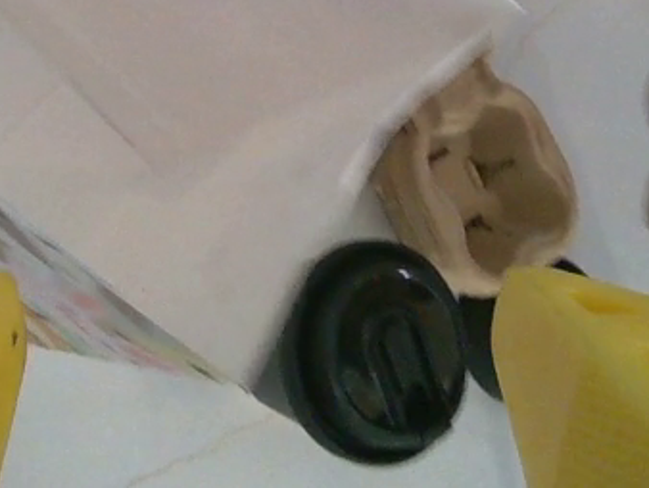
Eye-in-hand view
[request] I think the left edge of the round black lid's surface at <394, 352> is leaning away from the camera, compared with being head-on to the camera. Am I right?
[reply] no
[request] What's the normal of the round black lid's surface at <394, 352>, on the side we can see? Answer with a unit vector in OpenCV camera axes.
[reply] (0.47, -0.08, -0.88)
